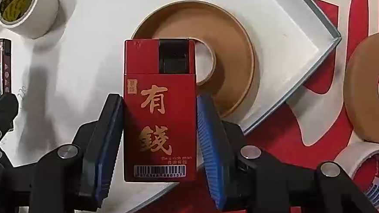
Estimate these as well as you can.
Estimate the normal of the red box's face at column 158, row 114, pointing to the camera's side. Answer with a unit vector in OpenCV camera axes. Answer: [0.11, 0.03, -0.99]
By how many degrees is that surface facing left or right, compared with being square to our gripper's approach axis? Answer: 0 degrees
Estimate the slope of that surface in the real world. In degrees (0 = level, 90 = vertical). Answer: 10 degrees
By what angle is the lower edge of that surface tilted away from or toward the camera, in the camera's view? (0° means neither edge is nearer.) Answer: Away by 4 degrees
